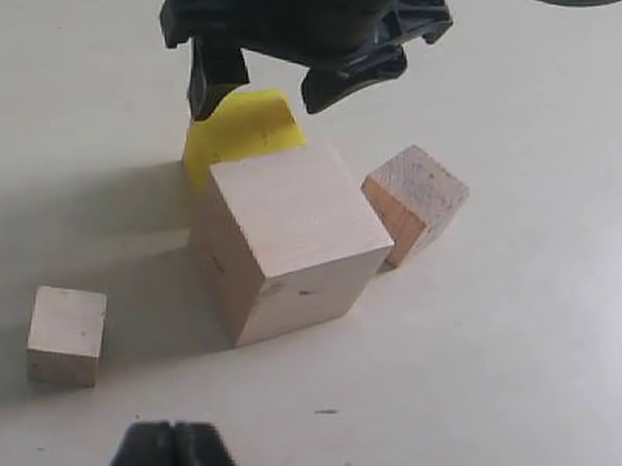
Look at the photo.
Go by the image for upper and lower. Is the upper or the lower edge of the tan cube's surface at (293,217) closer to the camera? Lower
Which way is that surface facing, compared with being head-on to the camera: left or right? Right
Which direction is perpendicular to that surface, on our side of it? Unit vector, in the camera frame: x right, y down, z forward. (0.28, -0.59, -0.76)
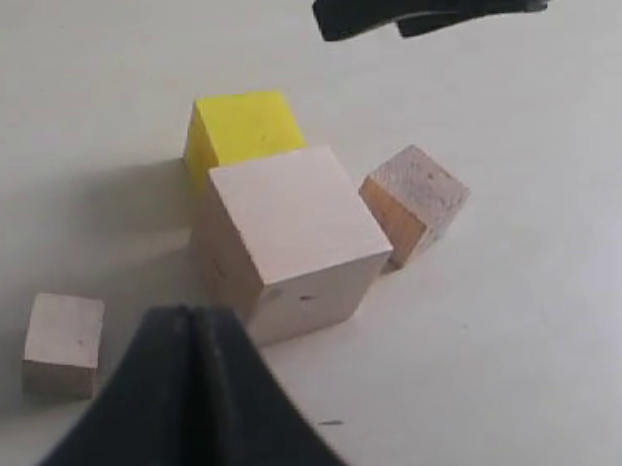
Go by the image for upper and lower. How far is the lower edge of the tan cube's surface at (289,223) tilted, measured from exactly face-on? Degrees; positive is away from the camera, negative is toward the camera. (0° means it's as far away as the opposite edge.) -37
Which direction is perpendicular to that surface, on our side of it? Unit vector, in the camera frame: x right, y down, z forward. (0.26, -0.57, -0.78)
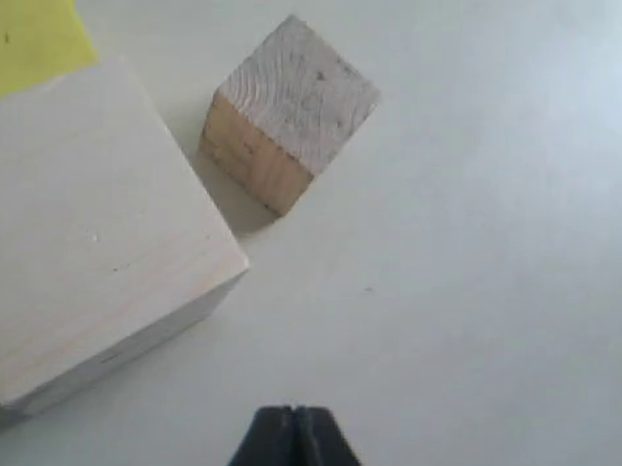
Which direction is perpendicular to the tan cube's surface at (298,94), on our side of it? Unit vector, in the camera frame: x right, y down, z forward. (0.30, -0.27, -0.91)
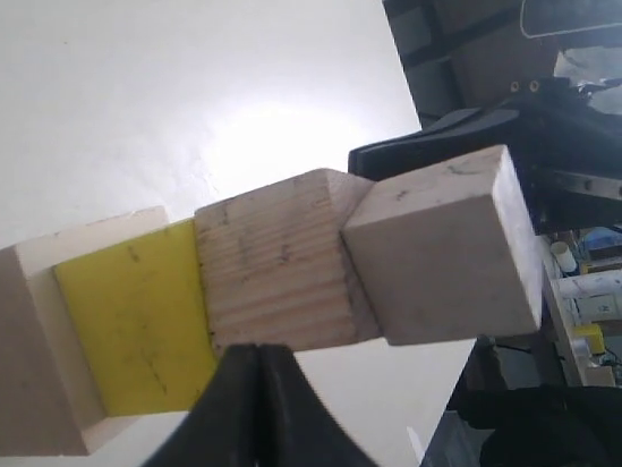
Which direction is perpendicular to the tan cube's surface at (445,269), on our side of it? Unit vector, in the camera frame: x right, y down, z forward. (-0.34, 0.41, -0.85)
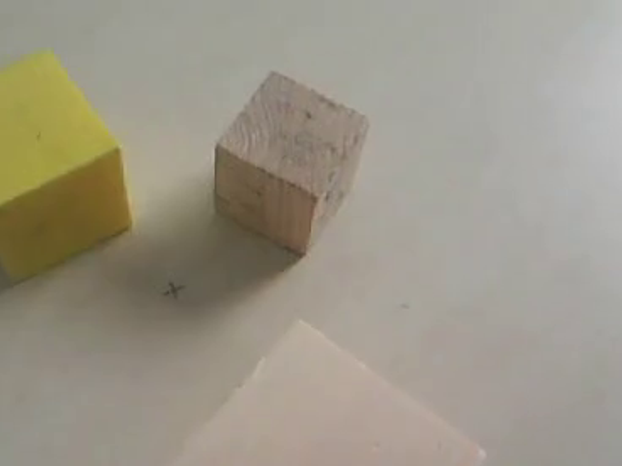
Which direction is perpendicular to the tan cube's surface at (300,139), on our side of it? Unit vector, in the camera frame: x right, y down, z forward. (0.13, -0.53, -0.84)
